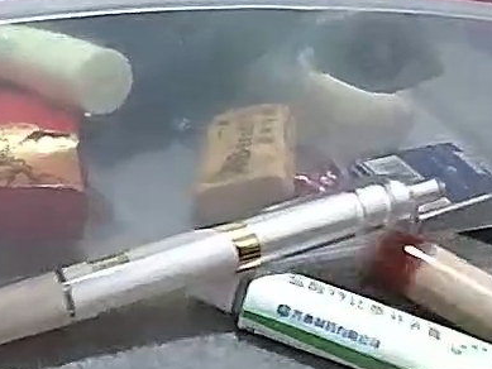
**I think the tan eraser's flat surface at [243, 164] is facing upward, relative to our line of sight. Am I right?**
no

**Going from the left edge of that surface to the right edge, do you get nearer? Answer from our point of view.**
no

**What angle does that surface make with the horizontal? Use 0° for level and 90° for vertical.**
88 deg

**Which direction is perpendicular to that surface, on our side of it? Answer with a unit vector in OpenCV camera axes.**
[0.46, 0.59, -0.66]

